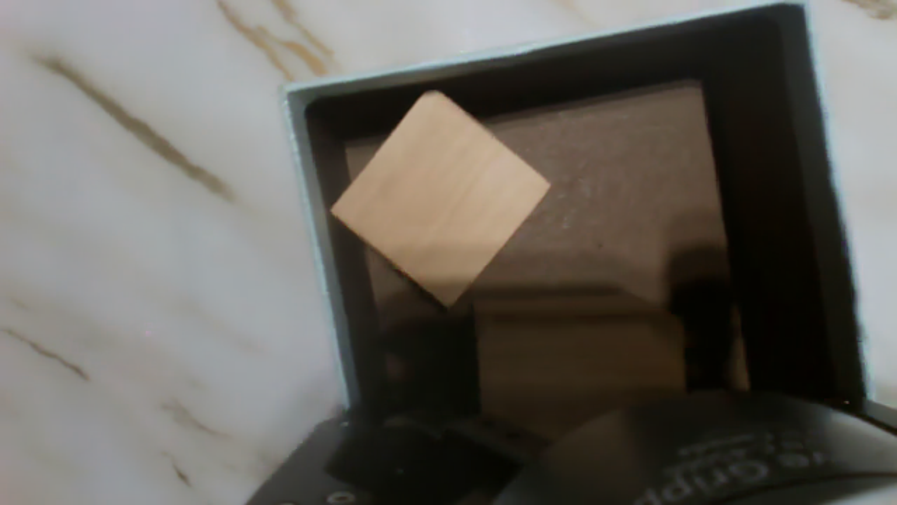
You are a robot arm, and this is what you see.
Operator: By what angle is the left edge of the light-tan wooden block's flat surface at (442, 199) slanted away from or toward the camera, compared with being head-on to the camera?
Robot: 5° away.
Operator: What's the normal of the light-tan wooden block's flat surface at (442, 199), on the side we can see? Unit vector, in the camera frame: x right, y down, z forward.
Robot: (-0.08, 0.05, -1.00)
